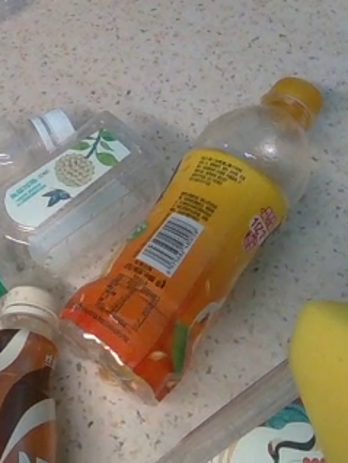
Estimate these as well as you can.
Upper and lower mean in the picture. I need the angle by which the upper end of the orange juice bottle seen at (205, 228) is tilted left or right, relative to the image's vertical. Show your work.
Ends: upper (304, 80); lower (106, 373)
Result: 34 deg right
